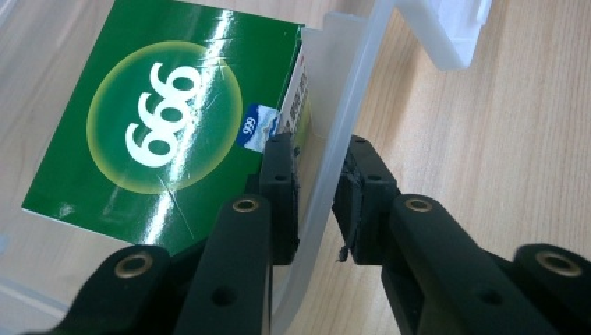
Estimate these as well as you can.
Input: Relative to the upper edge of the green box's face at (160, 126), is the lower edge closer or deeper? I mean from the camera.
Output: closer
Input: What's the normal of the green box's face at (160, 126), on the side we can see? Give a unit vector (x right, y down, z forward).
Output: [-0.04, -0.20, -0.98]
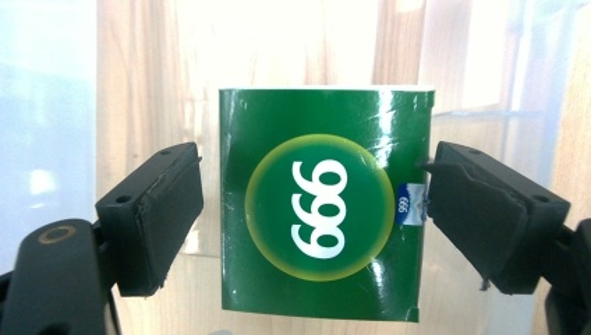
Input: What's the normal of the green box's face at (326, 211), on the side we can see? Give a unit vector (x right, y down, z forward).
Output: [-0.06, 0.10, -0.99]
